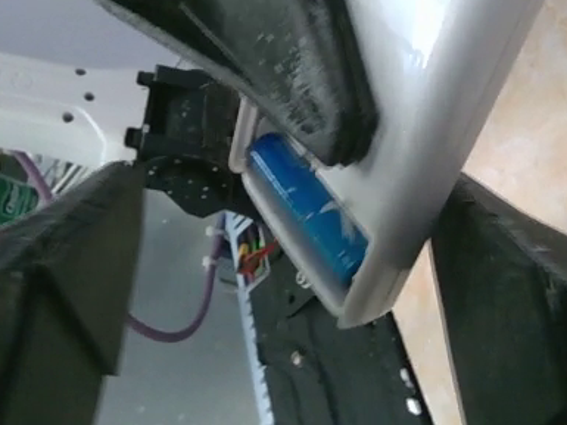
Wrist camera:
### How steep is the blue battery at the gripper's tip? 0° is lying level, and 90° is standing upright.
21°

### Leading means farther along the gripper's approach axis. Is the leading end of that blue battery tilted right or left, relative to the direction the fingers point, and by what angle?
Left by 34°

